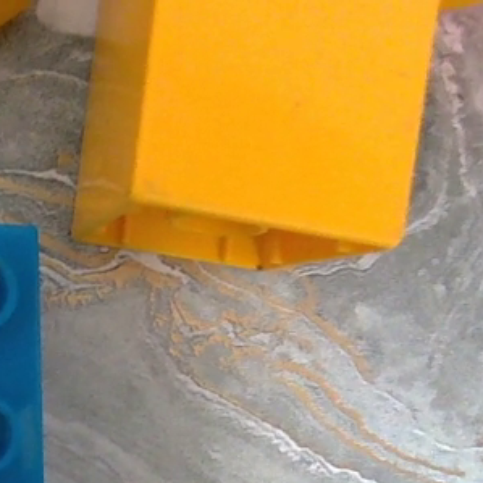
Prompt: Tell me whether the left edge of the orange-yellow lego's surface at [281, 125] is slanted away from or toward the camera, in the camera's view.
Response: Toward the camera.

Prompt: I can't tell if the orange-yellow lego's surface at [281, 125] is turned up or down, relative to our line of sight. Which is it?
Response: Up.

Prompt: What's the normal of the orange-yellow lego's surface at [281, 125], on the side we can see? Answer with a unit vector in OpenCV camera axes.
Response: x=0.45, y=-0.11, z=-0.89

